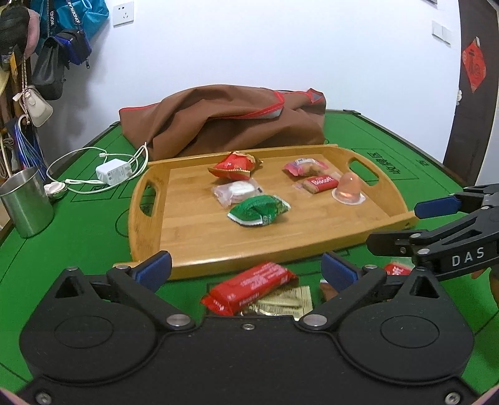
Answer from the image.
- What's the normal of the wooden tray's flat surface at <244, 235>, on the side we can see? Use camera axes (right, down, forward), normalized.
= (-0.01, -0.82, -0.58)
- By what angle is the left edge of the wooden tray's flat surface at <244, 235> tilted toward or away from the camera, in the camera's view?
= away from the camera by 2°
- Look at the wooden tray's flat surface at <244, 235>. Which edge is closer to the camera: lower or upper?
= the lower edge
